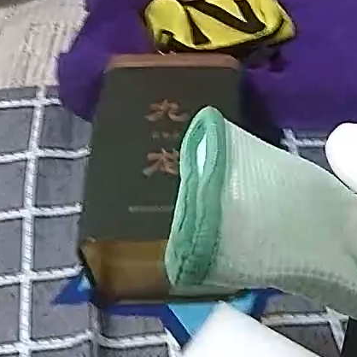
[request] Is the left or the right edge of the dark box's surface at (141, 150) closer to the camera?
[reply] The right edge
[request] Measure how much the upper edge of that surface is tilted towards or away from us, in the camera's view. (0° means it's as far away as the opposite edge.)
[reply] 41° away from us
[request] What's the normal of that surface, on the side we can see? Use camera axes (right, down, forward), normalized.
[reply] x=-0.07, y=-0.62, z=-0.78
